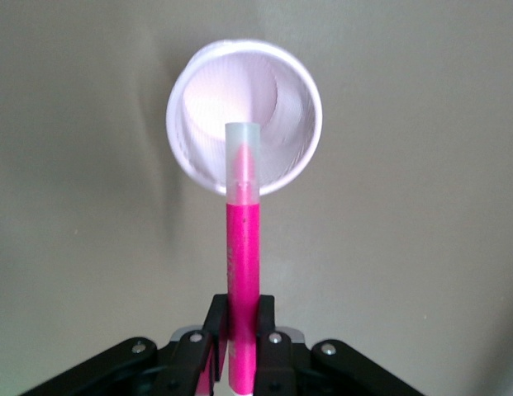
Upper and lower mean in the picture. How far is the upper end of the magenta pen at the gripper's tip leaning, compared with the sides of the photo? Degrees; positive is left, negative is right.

0

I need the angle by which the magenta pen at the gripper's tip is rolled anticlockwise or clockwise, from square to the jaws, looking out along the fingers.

1° clockwise

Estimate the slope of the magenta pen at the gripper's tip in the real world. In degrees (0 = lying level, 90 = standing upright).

21°

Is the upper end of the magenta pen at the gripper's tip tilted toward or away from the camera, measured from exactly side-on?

Toward the camera

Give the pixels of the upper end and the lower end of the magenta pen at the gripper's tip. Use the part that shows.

(241, 123) and (243, 395)

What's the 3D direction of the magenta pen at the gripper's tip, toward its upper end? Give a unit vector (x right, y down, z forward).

(0.00, -1.00, -0.10)

